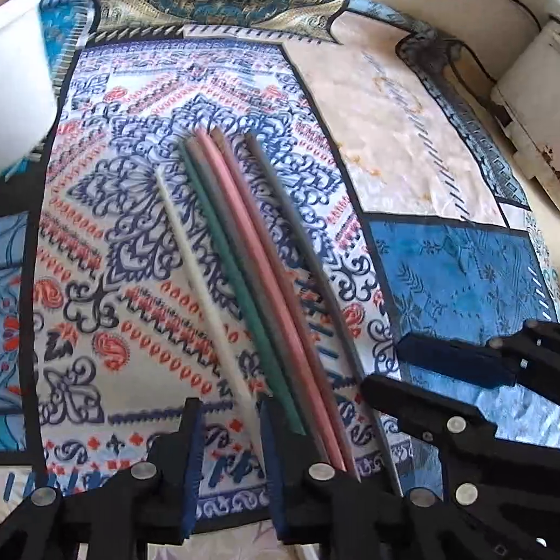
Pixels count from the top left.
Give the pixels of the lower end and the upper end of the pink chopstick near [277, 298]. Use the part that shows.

[343, 471] and [202, 128]

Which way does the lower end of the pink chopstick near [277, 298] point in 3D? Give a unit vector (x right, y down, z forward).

x=0.38, y=0.89, z=-0.26

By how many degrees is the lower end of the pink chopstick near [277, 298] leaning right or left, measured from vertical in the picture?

22 degrees right

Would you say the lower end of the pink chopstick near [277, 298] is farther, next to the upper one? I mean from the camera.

no

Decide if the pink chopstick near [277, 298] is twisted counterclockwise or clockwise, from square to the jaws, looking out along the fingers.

counterclockwise

